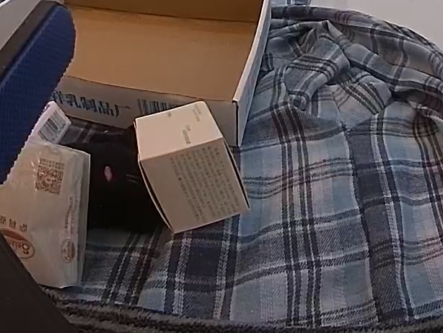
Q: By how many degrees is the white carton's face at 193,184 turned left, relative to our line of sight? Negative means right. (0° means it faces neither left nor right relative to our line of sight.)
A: -8
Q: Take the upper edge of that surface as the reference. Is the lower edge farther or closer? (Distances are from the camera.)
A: Farther.
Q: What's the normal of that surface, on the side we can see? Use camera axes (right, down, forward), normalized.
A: [0.18, 0.50, -0.85]
